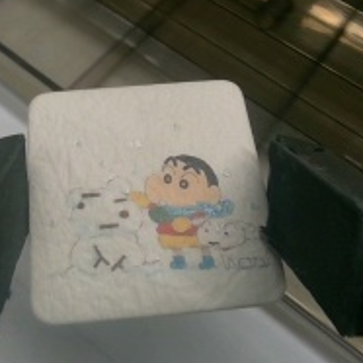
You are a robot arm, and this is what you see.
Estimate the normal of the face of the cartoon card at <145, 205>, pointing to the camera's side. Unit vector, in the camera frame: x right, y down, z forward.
[0.15, -0.30, -0.94]
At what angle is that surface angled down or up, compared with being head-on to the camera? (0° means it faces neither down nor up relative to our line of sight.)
14° up
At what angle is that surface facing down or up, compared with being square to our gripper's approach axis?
41° up
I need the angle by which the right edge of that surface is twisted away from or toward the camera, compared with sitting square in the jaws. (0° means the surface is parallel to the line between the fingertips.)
1° toward
